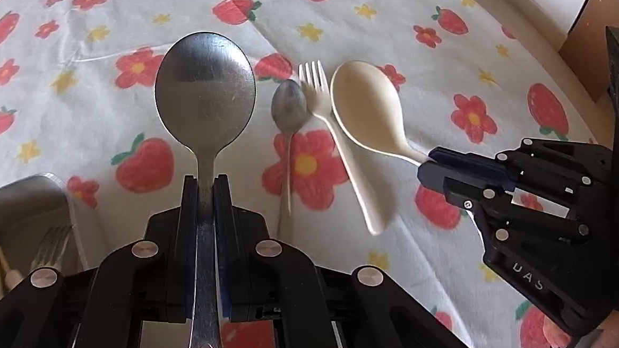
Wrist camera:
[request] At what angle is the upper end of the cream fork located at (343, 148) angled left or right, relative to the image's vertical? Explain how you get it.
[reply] Ends: upper (300, 64); lower (381, 233)
Result: 26° left
